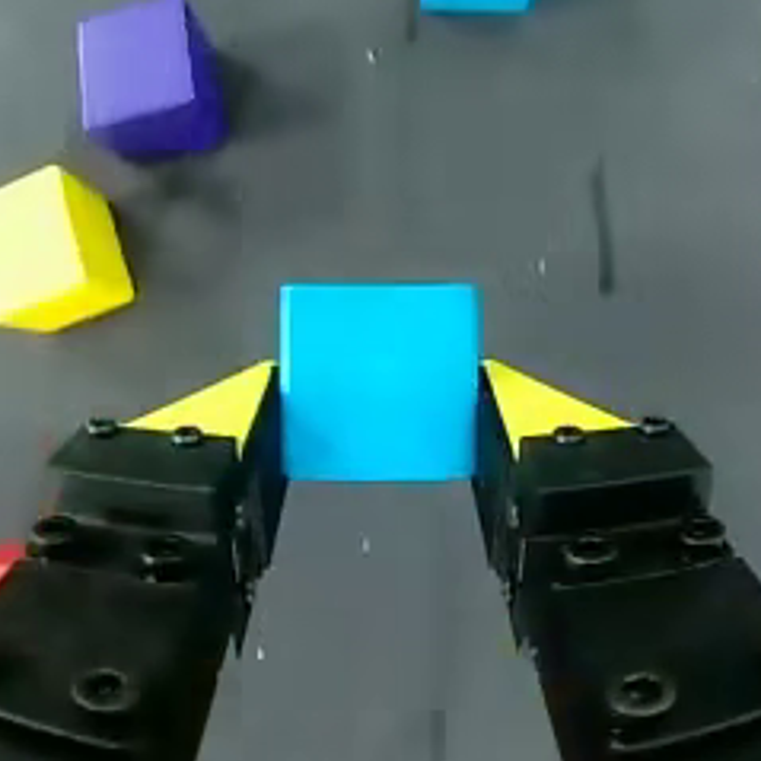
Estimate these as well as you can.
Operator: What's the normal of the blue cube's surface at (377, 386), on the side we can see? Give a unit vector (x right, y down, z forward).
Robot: (0.03, -0.04, -1.00)
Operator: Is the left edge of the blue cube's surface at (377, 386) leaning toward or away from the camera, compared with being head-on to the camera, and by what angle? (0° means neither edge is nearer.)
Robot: 1 degree toward.
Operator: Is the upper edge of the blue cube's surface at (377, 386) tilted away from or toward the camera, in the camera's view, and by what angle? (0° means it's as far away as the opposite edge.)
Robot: 2 degrees away.
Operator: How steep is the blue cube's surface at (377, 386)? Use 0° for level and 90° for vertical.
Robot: 6 degrees.
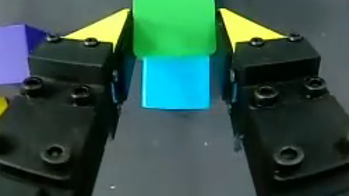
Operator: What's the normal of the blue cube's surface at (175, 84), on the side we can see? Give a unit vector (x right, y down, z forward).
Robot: (-0.02, 0.11, -0.99)
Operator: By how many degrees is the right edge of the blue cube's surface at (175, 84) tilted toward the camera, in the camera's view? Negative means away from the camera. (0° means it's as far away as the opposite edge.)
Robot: 1
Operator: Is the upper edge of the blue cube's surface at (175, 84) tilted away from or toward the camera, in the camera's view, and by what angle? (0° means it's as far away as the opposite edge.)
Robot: 4 degrees toward.
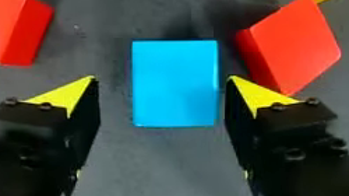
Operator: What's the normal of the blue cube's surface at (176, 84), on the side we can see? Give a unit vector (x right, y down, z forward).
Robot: (0.04, 0.13, -0.99)
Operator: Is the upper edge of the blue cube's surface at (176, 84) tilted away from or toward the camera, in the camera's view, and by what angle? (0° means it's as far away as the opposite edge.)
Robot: 5 degrees toward.
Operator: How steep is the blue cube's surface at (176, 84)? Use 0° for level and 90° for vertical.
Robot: 1 degree.
